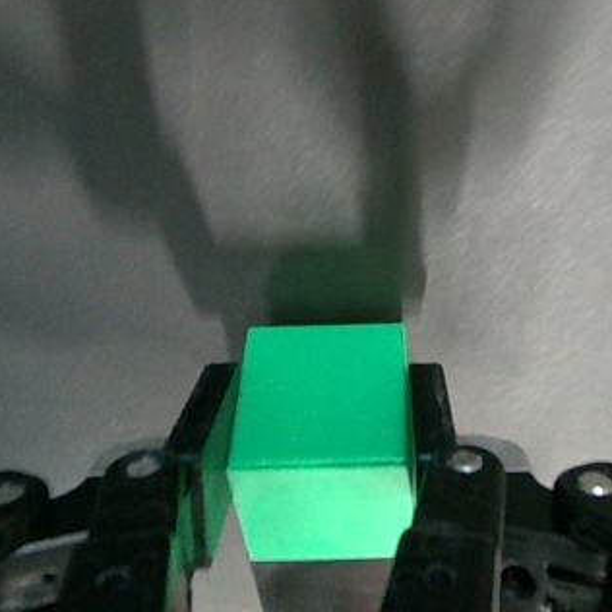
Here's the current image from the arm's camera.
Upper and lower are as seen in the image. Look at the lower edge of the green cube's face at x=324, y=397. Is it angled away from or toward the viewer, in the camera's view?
Toward the viewer.
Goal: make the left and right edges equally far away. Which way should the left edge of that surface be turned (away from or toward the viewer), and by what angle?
Turn it toward the viewer by 2 deg.
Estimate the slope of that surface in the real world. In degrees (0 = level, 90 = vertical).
89 deg.
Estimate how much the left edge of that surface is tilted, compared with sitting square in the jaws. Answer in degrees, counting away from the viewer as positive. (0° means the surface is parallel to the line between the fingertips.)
-2
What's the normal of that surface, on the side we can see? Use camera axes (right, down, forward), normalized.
(-0.05, -0.70, -0.72)
